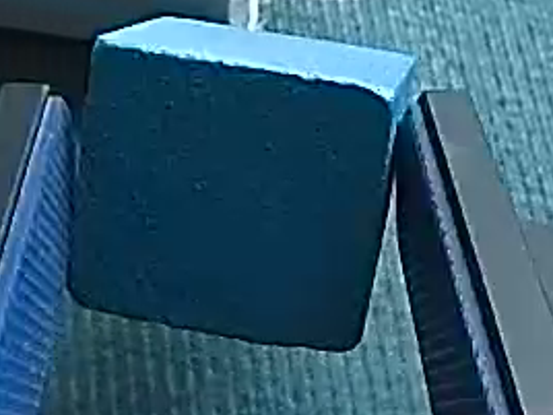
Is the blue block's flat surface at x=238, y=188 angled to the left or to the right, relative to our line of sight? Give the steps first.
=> Normal (right, down, forward): x=-0.12, y=0.37, z=-0.92
Result: to the left
